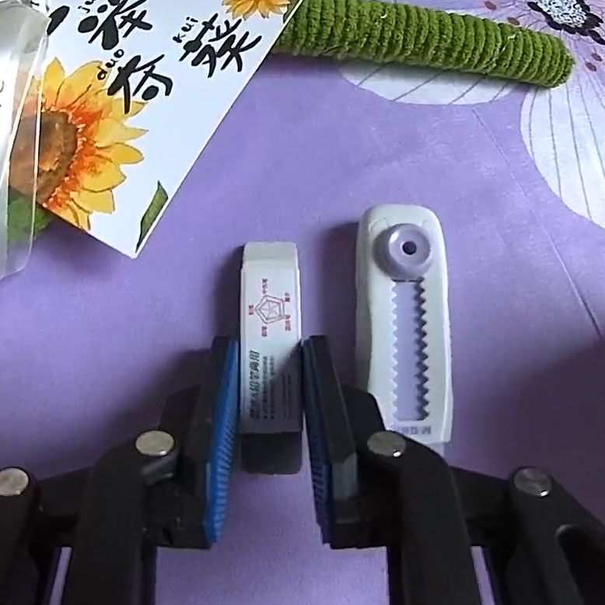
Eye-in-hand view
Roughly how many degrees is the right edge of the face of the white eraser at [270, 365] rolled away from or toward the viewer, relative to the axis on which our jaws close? toward by 2°
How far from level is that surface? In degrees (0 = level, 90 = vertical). 1°
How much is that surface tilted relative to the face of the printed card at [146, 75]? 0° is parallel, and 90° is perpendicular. 9°
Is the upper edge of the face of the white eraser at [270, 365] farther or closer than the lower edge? farther
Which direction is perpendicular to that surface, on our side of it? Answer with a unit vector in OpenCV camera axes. x=0.03, y=-0.27, z=-0.96
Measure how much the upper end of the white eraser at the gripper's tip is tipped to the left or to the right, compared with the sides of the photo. left by 1°
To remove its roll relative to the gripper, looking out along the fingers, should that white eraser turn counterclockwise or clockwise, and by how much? turn it CW by 2°
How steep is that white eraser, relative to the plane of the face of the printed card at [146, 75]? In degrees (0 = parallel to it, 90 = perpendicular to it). 9°
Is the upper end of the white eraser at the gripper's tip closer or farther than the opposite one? farther
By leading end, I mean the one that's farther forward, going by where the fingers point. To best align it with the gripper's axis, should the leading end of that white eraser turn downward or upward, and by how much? turn it down by 50°
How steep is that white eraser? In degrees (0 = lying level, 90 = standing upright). 0°
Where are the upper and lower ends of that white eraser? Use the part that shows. [267, 241] and [271, 445]
